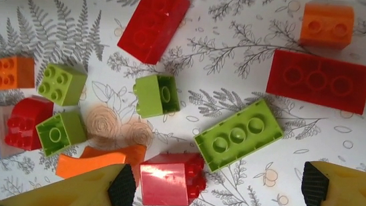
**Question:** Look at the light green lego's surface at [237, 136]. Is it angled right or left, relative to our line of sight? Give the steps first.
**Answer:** Normal (right, down, forward): (-0.40, 0.07, -0.92)
Result: Left

